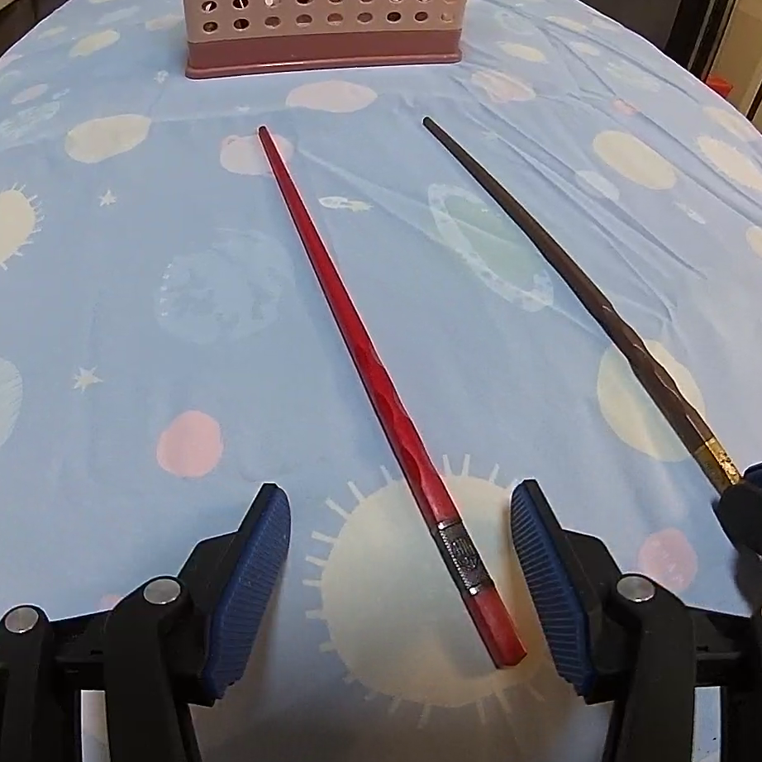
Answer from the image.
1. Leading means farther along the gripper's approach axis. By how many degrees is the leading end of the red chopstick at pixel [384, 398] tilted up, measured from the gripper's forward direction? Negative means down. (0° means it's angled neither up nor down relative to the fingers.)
41
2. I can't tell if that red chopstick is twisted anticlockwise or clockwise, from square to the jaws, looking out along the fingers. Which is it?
anticlockwise
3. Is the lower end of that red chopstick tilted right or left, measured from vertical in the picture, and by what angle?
25° right
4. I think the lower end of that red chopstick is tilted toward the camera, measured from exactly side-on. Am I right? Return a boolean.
true
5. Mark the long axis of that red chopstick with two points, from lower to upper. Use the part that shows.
[514, 665] and [260, 126]
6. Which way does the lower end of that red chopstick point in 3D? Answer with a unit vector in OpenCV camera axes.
[0.38, 0.79, -0.49]
